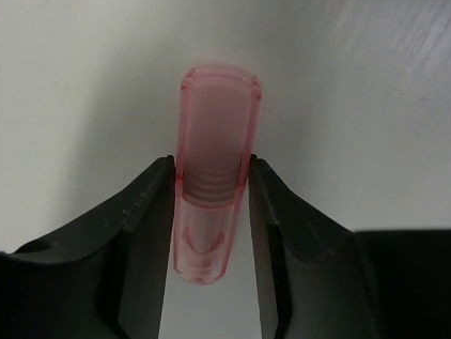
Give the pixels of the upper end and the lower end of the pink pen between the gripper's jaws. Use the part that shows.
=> 223,64 and 198,284
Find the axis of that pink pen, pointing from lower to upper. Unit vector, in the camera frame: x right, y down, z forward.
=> [0.11, -0.89, -0.43]
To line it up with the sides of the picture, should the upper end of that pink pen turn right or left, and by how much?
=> turn it left by 6 deg
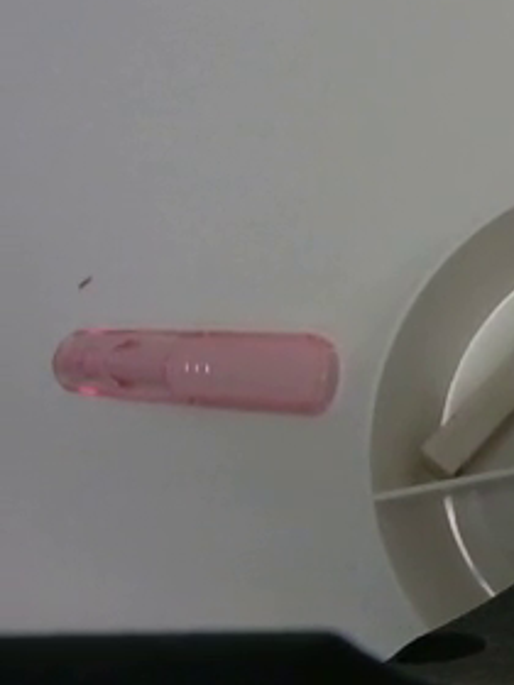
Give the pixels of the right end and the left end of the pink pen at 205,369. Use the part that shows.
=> 339,377 and 52,360
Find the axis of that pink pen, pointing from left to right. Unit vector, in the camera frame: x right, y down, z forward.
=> [0.92, 0.07, -0.39]
